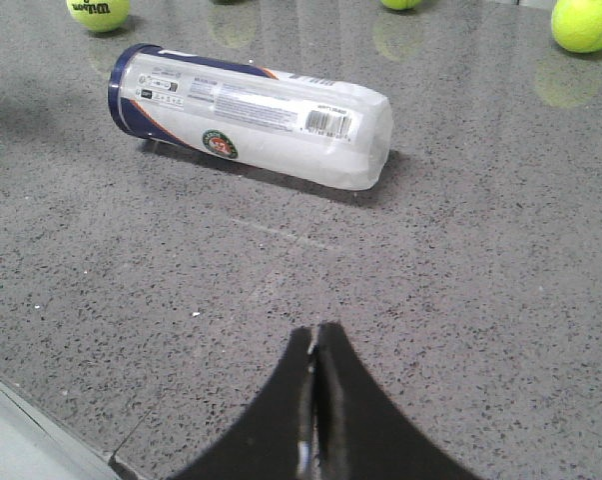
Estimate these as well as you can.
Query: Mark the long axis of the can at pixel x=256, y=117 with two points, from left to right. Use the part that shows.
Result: x=109, y=81 and x=389, y=150
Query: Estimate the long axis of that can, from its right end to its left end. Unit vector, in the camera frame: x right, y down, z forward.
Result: [-0.91, -0.29, 0.31]
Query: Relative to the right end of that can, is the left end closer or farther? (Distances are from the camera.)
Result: Farther.
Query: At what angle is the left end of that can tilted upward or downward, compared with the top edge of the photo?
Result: Up by 14 degrees.
